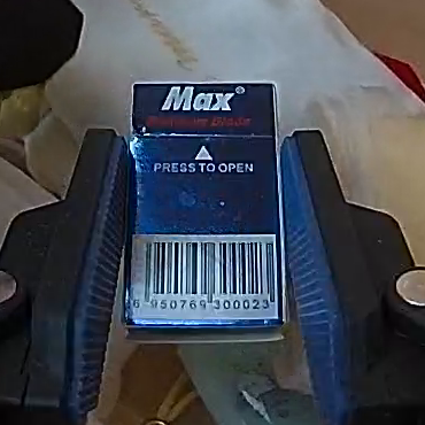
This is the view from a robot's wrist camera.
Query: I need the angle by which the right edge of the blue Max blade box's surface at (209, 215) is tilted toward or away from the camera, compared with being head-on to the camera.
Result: 1° toward.
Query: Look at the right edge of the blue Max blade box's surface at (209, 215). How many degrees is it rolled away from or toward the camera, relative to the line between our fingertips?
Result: 2° toward.
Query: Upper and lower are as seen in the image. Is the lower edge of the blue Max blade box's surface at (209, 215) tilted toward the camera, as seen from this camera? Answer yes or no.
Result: Yes.
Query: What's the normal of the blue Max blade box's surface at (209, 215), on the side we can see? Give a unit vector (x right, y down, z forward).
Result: (-0.01, -0.29, -0.96)
